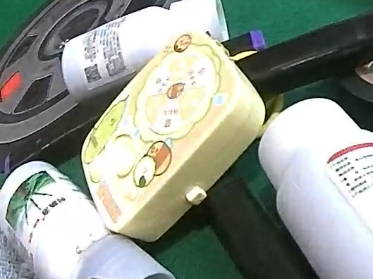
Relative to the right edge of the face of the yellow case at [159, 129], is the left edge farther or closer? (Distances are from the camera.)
farther
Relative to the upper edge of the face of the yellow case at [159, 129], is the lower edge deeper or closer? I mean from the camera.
closer
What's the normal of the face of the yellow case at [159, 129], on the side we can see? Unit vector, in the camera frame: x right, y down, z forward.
(-0.58, -0.36, -0.73)
